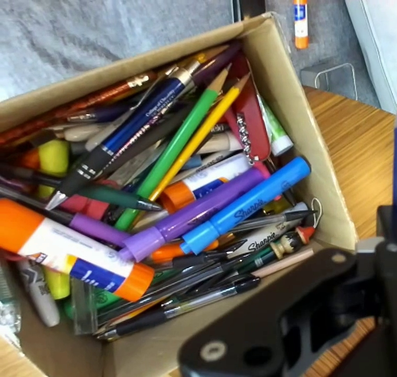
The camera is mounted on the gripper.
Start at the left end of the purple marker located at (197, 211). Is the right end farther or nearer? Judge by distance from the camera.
farther
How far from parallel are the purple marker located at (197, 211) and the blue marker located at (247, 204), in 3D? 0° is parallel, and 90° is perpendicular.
12 degrees
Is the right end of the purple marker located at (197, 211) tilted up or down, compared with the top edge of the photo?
up
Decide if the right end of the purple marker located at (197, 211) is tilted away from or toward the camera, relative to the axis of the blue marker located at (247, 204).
away
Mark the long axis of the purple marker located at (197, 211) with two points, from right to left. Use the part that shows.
(264, 170) and (121, 258)
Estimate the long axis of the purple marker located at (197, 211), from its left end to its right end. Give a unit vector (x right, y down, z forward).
x=0.82, y=-0.50, z=0.29
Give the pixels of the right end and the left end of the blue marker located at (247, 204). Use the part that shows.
(307, 162) and (182, 250)
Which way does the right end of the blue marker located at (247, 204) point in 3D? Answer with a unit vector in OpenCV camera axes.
x=0.82, y=-0.56, z=0.10
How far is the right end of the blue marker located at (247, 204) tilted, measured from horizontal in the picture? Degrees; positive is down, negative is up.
-35
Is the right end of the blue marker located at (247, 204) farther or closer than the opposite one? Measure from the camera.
farther
